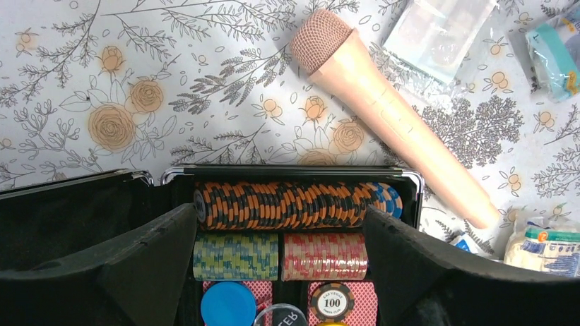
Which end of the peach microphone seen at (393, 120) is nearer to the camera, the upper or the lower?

the upper end

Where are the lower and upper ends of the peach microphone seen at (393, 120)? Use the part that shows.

(492, 226) and (303, 24)

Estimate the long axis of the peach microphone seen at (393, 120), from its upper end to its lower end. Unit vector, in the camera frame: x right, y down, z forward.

[0.72, 0.64, 0.26]

